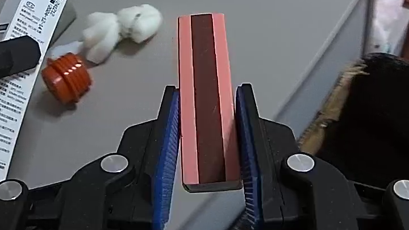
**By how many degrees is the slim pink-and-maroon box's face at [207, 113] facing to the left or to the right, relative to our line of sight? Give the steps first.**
Normal (right, down, forward): (-0.14, -0.36, -0.92)
Result: 8 degrees left

